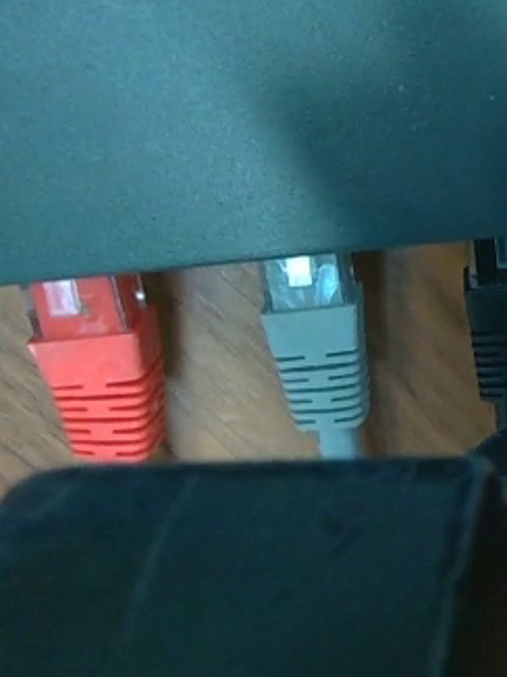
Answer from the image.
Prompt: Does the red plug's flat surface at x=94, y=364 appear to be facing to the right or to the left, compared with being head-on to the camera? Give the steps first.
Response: Normal (right, down, forward): (-0.13, 0.46, -0.88)
Result: To the left.

